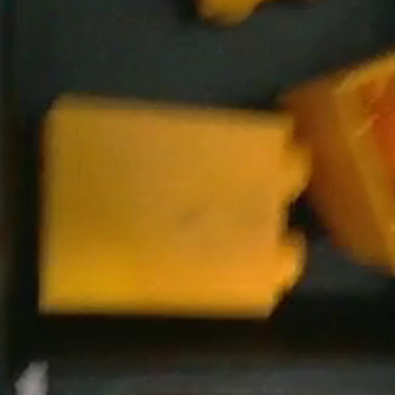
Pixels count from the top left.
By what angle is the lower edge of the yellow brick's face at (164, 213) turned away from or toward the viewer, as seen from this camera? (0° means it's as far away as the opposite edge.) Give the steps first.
Normal (right, down, forward): x=0.21, y=0.02, z=-0.98
Result: 2 degrees away from the viewer
